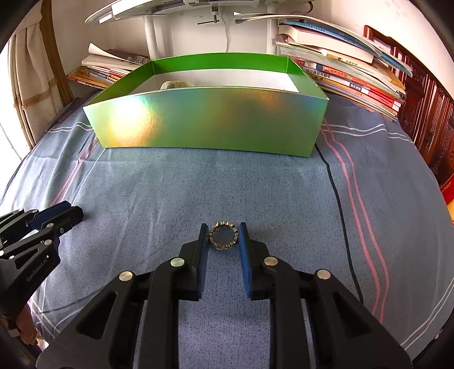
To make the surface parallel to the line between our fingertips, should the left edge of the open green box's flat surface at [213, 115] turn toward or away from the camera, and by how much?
turn it 8 degrees toward the camera
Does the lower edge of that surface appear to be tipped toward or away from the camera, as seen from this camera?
away from the camera
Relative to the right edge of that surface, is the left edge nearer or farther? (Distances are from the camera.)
farther
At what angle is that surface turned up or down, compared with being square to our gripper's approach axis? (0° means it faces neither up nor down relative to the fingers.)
39 degrees down
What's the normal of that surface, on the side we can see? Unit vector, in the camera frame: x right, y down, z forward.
x=-0.12, y=0.80, z=-0.59
